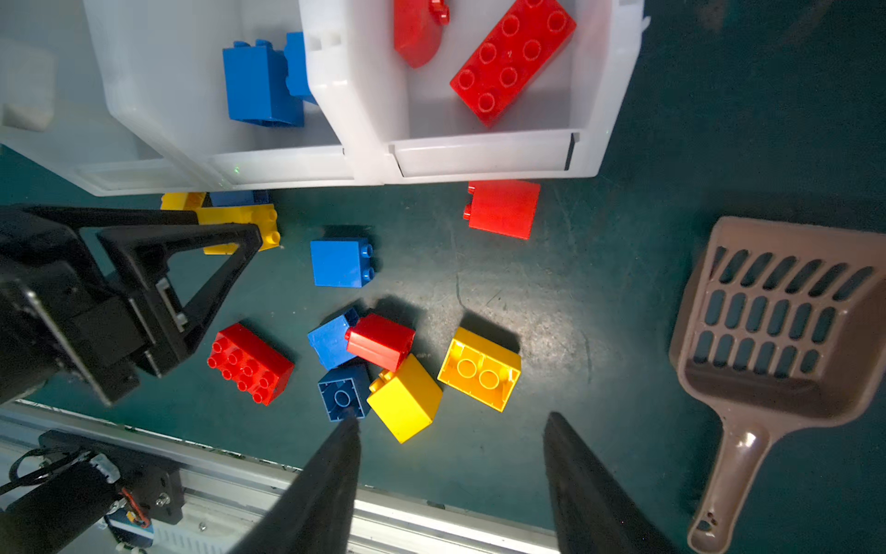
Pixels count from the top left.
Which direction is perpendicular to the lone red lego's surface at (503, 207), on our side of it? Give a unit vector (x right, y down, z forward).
x=-0.22, y=0.27, z=-0.94
